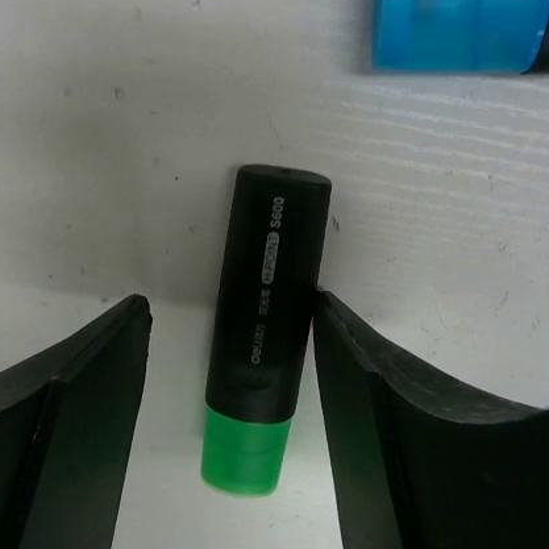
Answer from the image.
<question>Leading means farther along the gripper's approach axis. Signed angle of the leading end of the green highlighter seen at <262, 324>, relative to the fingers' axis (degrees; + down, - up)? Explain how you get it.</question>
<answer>Ends: upper <286, 168>; lower <237, 494>
Axis, lower to upper (right, down, forward): (0.14, -0.90, -0.40)
Fingers: (-0.04, -0.81, 0.58)
Result: -60</answer>
